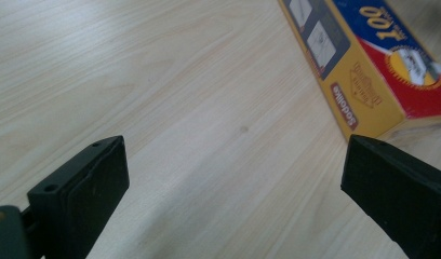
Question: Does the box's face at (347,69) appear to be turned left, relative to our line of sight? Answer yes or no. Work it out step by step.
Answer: Normal (right, down, forward): x=-0.97, y=0.08, z=-0.21
Result: Yes.

